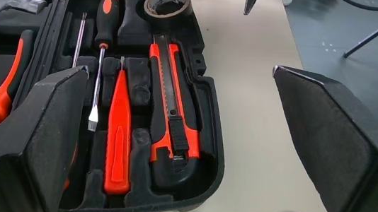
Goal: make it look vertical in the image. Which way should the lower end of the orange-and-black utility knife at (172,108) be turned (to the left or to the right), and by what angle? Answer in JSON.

{"turn": "left", "degrees": 6}

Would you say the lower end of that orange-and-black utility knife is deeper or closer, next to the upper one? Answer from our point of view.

Closer

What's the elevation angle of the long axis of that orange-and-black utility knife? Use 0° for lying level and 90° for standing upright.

1 degree

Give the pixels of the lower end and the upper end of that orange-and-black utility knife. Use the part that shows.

(180,188) and (164,34)

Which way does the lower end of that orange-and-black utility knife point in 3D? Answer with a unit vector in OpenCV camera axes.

[0.12, 0.84, -0.53]

